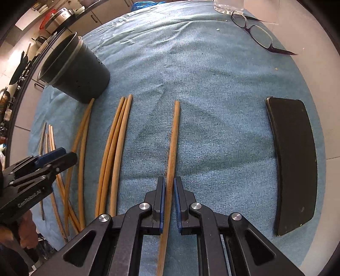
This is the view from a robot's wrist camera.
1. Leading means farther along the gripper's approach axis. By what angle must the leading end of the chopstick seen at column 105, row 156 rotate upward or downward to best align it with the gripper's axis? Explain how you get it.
Ends: upper column 123, row 96; lower column 96, row 217
Axis, lower to upper (right, down, forward): (0.20, -0.95, 0.23)
Fingers: (-0.02, -0.19, 0.98)
Result: Turn it 66° downward
